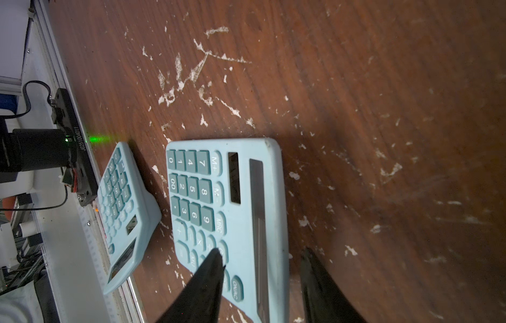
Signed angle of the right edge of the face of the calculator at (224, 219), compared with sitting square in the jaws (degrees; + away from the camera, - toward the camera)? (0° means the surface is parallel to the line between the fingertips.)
-39
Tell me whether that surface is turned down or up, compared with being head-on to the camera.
Down
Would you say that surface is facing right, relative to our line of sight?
No
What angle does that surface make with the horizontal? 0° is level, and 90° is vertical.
8 deg
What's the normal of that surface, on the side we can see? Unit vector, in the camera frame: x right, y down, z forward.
(-0.66, 0.12, -0.74)
